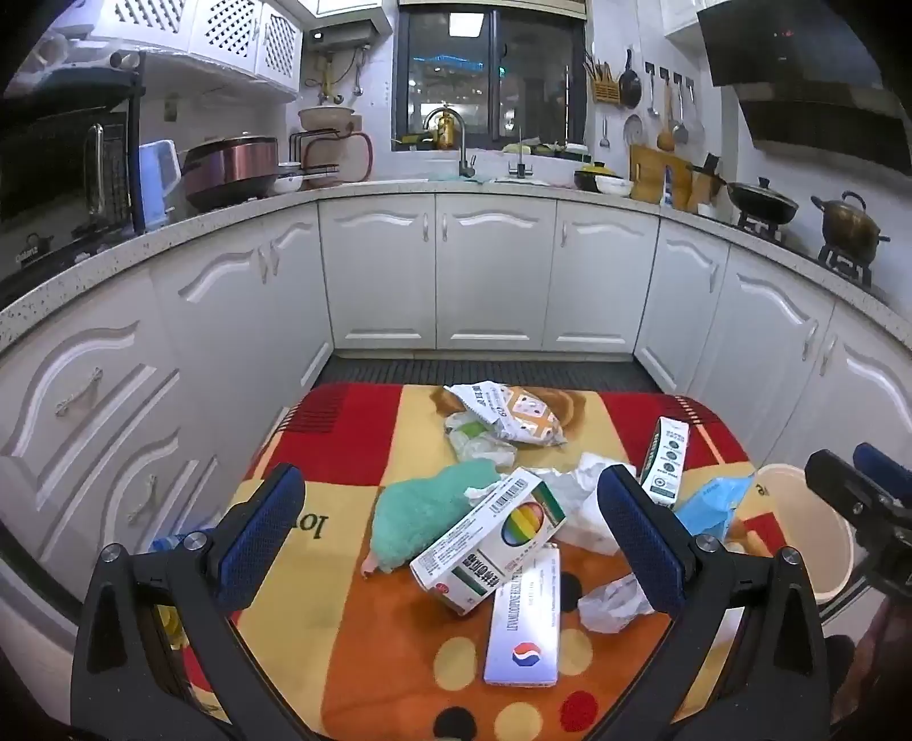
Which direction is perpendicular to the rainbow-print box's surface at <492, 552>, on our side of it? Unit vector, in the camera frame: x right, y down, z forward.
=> [0.43, 0.10, -0.90]
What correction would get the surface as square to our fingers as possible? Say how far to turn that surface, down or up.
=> turn it down by 8°
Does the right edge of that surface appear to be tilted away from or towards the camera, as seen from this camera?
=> away
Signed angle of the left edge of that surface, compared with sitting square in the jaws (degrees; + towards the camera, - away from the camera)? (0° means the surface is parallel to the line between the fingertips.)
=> 24
